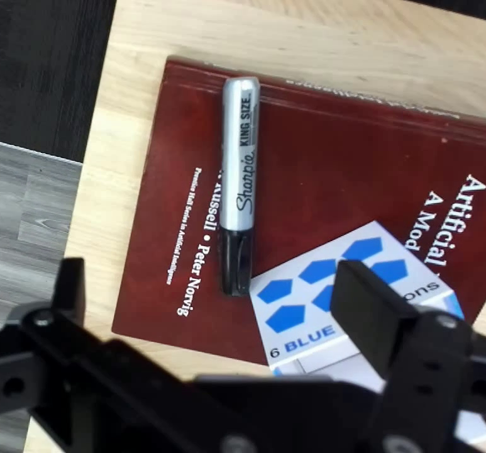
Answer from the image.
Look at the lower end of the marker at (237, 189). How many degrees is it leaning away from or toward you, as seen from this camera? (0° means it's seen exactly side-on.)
19° away from me
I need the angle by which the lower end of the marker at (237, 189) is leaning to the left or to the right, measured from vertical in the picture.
2° to the left
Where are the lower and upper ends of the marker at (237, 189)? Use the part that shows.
(233, 295) and (242, 77)
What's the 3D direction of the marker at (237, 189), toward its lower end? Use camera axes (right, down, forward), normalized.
[-0.04, 0.92, 0.39]
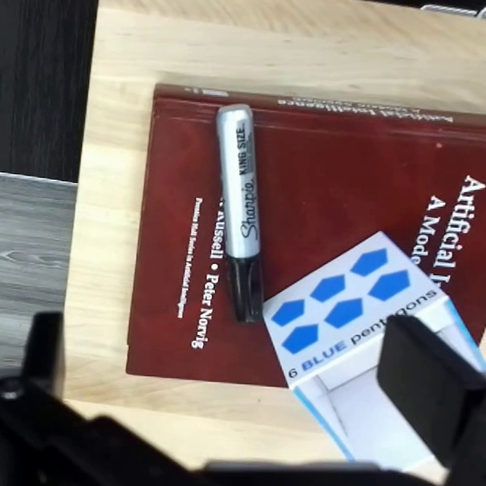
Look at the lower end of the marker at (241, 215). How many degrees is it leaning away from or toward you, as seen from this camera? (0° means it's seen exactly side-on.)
23° away from me
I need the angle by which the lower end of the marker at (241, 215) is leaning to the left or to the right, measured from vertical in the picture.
4° to the right
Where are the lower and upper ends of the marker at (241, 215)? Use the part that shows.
(248, 322) and (233, 104)
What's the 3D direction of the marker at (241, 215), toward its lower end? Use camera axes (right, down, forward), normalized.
[0.07, 0.91, 0.42]
